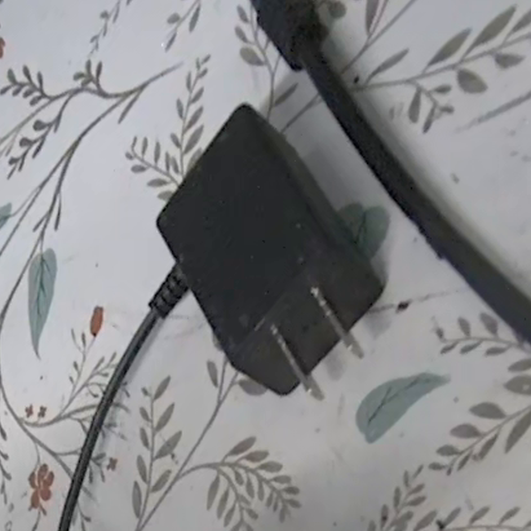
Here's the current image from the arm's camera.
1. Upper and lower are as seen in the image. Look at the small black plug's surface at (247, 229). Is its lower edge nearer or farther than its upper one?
nearer
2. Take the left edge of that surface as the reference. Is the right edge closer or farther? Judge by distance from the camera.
closer
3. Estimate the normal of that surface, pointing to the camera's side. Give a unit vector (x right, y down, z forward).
x=-0.57, y=-0.40, z=-0.72
